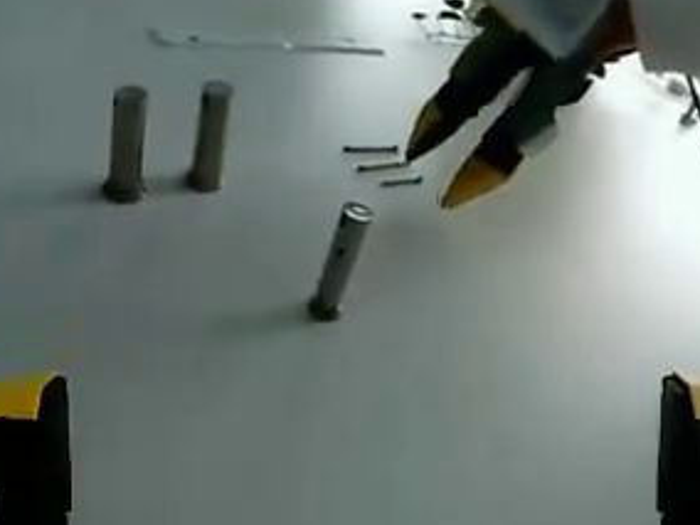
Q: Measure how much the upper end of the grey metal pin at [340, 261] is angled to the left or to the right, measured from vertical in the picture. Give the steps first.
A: Ends: upper [360, 203]; lower [319, 320]
Result: 19 deg right
